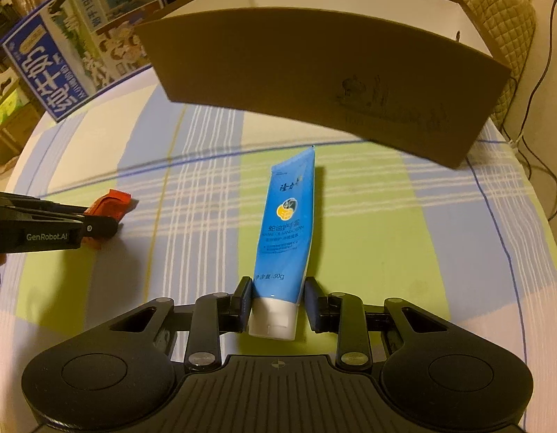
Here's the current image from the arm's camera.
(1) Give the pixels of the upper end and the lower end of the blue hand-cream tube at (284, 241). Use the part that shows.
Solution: (296, 144) and (271, 338)
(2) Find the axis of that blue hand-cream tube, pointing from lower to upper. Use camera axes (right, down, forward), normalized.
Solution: [0.13, -0.88, 0.45]
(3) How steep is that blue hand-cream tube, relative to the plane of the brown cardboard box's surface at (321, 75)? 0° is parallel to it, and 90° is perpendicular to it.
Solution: 74°
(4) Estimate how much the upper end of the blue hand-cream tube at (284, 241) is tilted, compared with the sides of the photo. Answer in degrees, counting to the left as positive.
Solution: -7
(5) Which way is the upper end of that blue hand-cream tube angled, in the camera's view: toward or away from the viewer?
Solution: Away
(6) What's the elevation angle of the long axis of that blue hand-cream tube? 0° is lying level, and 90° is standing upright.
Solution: 1°
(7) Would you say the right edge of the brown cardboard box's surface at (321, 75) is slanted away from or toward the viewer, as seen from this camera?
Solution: Toward
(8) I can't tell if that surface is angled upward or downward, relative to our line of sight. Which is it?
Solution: Down
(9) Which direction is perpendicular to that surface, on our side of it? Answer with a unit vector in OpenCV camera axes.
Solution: [-0.39, 0.85, -0.36]
